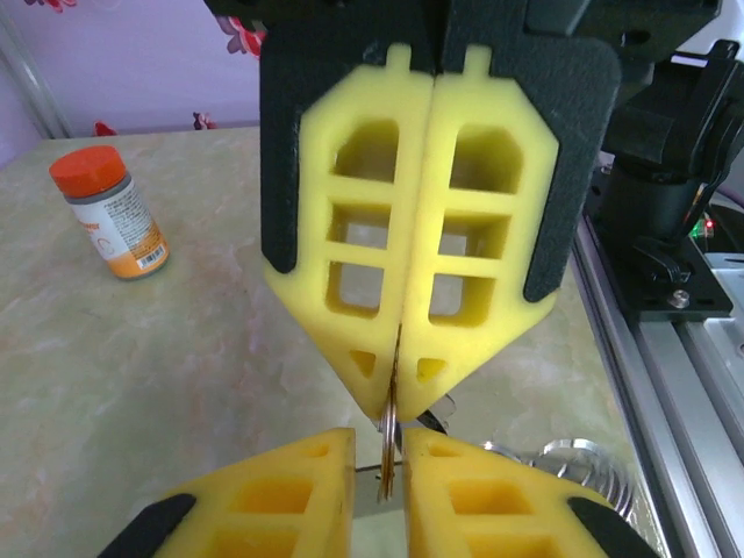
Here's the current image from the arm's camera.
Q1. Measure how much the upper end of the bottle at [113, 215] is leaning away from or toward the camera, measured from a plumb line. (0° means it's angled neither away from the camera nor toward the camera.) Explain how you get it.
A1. Ends: upper [77, 150]; lower [147, 275]
Axis, lower to upper (right, down, forward): [-0.12, -0.76, -0.64]
Up: [-0.10, -0.73, -0.67]
Result: away by 2 degrees

